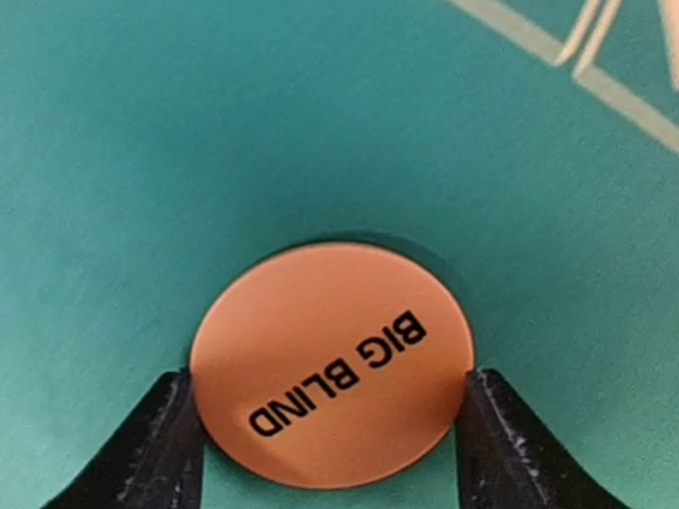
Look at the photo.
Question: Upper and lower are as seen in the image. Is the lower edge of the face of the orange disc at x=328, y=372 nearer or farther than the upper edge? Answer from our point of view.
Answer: farther

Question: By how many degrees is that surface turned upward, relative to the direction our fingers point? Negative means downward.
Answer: 26

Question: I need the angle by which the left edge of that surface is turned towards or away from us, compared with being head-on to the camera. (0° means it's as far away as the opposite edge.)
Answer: towards us by 1°

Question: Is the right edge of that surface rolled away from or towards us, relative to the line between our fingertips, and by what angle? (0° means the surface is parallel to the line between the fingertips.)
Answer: away from us by 1°

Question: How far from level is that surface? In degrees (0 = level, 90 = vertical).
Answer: 3°

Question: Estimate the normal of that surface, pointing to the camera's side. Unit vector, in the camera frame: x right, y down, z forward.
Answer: [0.04, 0.23, -0.97]

